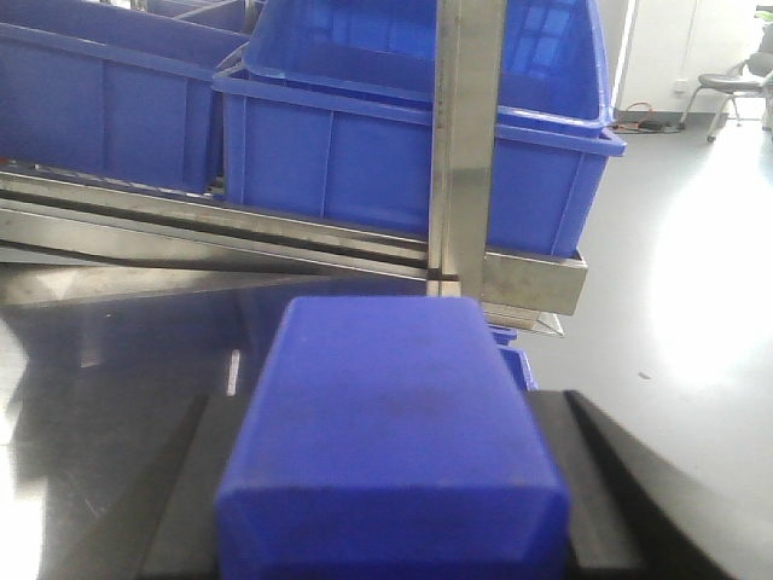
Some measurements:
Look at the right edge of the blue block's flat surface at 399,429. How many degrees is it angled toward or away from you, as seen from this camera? 1° toward
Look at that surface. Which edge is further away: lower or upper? Upper
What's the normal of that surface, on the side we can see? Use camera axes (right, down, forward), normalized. (-0.02, -0.91, -0.41)
